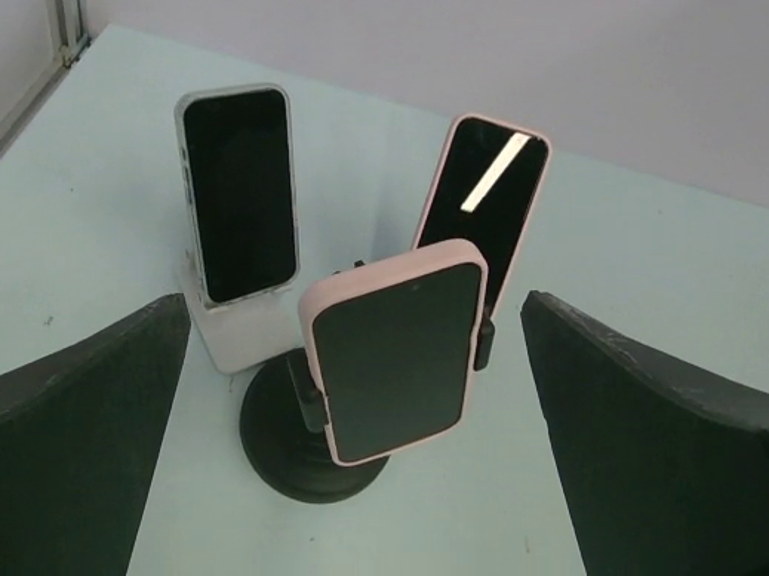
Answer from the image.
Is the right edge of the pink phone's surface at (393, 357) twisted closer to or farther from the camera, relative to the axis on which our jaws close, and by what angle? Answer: Farther from the camera by 19°
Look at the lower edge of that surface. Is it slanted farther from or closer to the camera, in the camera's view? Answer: Farther from the camera
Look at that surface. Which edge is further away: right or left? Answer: The right edge
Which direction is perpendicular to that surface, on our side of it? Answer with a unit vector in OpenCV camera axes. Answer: (0.35, 0.73, -0.59)
